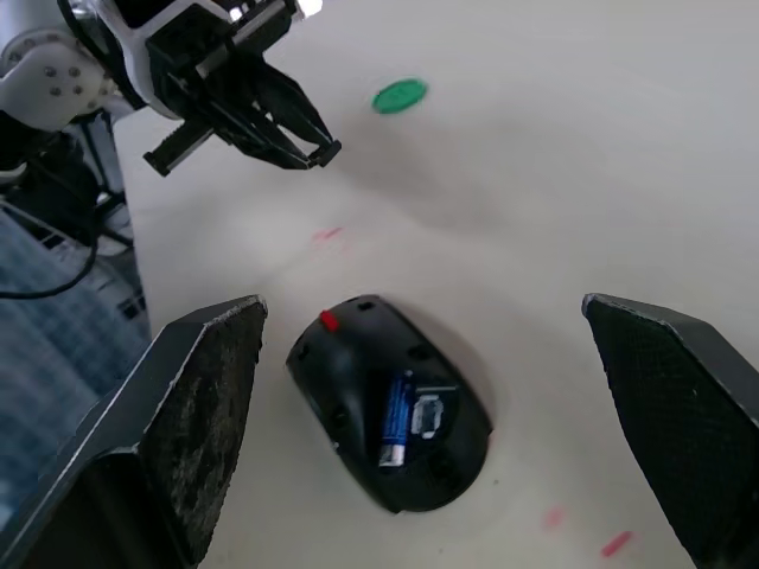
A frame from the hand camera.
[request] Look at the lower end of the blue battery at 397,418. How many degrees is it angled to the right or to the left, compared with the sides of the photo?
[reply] Left by 7°.
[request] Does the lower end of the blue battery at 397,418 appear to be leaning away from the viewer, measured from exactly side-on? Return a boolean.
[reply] False
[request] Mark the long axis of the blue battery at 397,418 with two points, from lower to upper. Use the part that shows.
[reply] 390,468 and 403,370
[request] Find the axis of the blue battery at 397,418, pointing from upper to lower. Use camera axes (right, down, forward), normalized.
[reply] x=-0.15, y=0.89, z=-0.44
